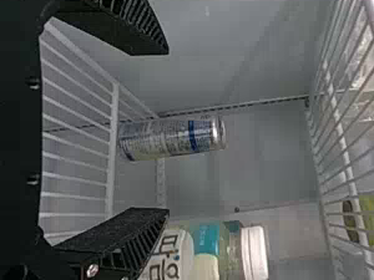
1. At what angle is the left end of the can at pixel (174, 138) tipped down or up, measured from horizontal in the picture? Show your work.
Ends: left (118, 142); right (224, 133)
Result: Down by 5 degrees
